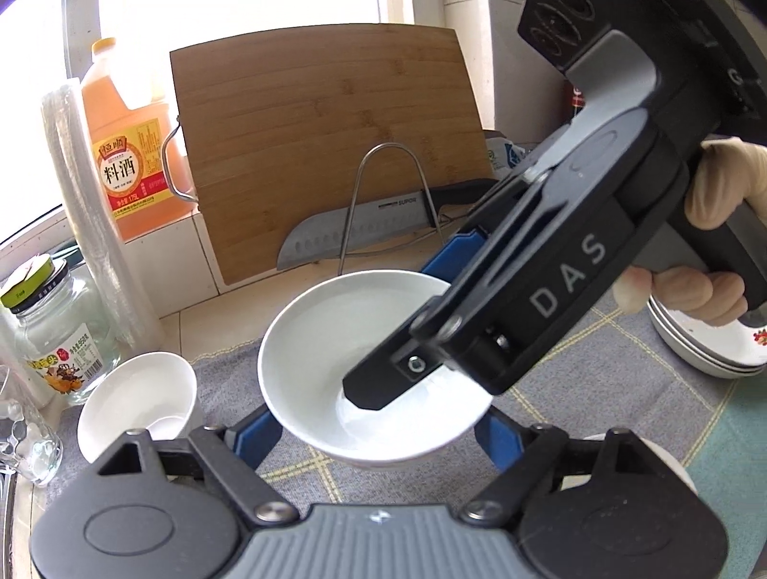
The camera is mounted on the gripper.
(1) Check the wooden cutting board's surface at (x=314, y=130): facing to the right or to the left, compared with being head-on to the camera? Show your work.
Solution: Normal (right, down, forward): x=0.47, y=0.15, z=-0.87
Result: right
